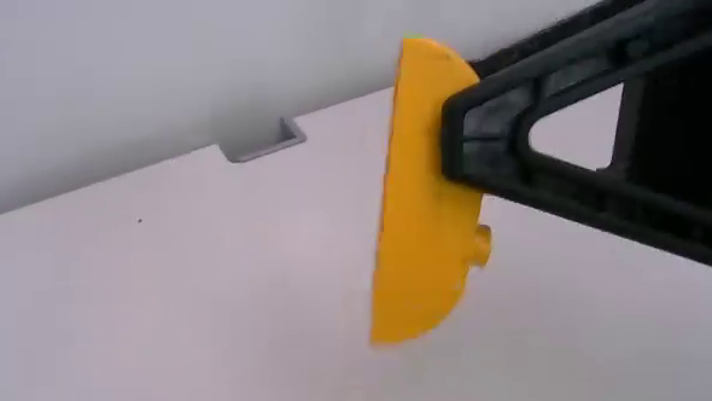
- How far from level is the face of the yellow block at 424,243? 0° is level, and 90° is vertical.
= 52 deg
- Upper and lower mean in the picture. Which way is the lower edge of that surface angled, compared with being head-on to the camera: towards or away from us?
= away from us
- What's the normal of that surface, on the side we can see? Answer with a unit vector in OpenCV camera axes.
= (0.05, 0.11, -0.99)
